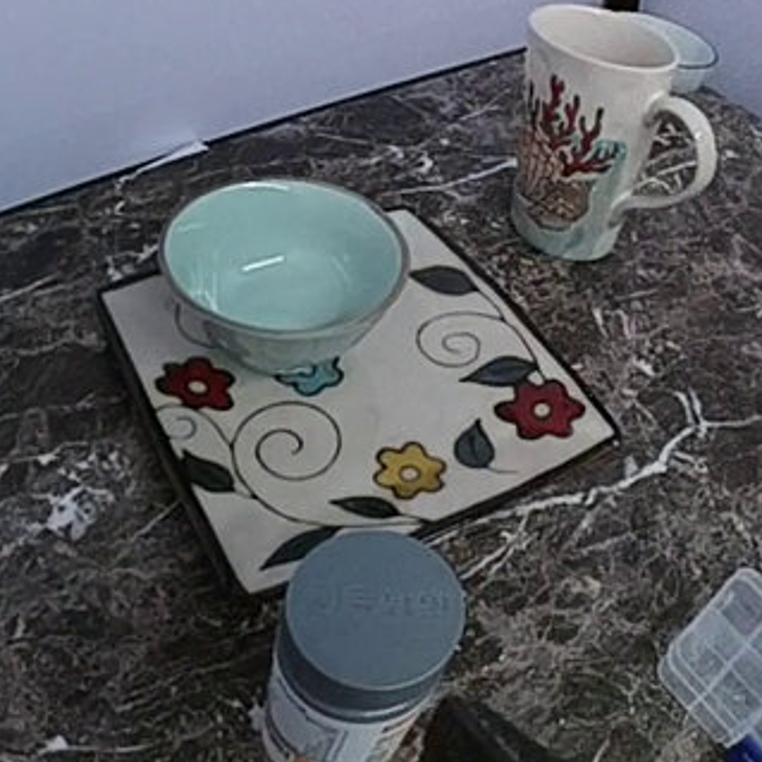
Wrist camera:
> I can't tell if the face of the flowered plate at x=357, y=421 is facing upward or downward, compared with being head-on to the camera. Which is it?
Upward.
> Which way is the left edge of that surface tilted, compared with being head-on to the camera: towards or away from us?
Towards us.
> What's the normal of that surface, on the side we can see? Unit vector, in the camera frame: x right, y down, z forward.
(0.14, -0.68, -0.72)
